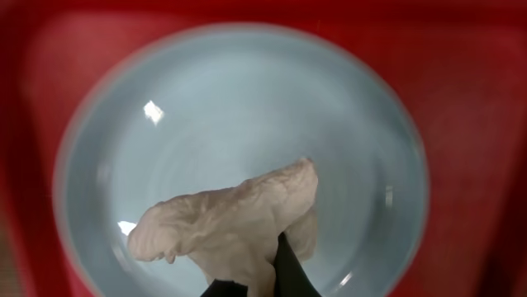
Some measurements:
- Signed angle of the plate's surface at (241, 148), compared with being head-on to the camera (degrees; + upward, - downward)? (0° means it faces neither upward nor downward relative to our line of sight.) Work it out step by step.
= Normal (right, down, forward): [0.05, 0.31, -0.95]
Result: -18
